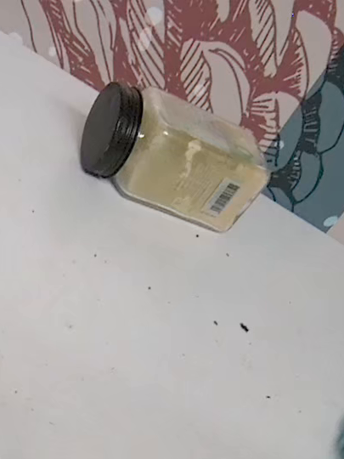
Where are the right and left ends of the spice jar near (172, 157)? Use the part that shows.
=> (256, 200) and (88, 114)
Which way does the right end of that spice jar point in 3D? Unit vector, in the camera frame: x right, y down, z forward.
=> (0.79, 0.36, 0.50)
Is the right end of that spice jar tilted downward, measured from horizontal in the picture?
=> yes
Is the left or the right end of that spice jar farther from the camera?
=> the right end
